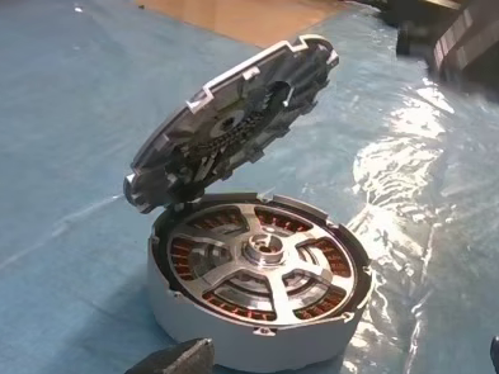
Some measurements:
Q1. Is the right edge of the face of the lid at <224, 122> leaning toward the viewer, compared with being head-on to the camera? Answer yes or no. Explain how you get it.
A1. Normal (right, down, forward): x=0.60, y=0.70, z=-0.39
Result: No.

